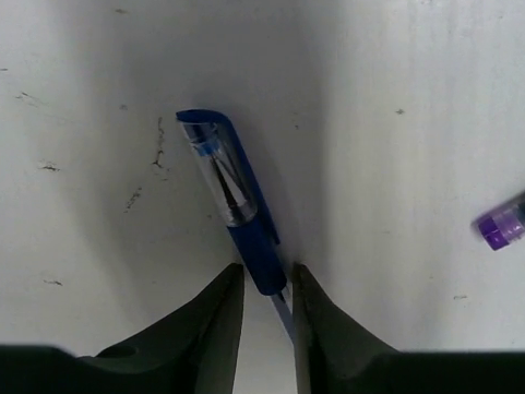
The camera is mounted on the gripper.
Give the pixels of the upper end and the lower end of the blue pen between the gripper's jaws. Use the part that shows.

(196, 104) and (296, 335)

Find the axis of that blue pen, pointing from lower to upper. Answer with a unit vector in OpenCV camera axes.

[-0.31, -0.80, -0.52]

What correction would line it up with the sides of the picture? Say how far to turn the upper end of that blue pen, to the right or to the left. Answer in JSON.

{"turn": "right", "degrees": 23}

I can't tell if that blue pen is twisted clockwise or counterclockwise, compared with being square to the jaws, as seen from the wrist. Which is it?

CCW

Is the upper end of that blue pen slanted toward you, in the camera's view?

yep

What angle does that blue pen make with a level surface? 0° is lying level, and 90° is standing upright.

1°

